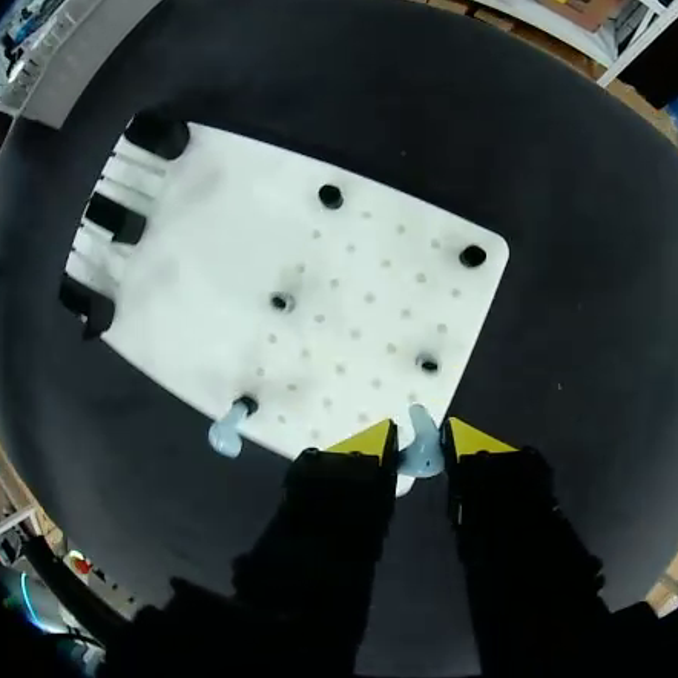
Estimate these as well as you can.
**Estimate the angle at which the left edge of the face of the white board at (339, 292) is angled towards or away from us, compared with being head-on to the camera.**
7 degrees away from us

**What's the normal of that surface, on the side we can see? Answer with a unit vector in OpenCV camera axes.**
[-0.12, 0.07, -0.99]

